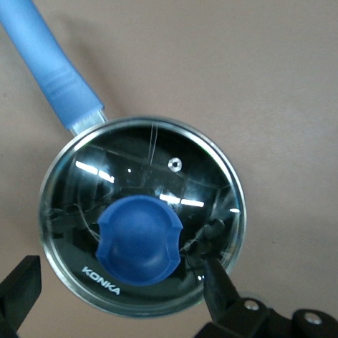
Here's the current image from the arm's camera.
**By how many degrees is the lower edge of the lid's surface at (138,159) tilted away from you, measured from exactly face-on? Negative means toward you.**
0

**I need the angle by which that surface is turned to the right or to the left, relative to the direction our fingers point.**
5° left.

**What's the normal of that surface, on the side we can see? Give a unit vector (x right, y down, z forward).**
(0.02, 0.03, -1.00)

